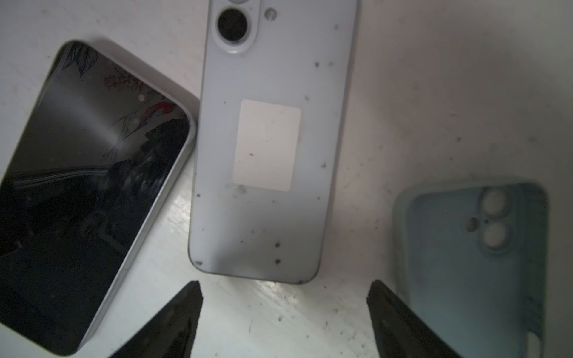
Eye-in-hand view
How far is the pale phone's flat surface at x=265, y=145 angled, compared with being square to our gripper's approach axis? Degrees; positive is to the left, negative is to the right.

-1

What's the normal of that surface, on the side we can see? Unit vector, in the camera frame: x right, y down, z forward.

x=0.03, y=0.09, z=-1.00

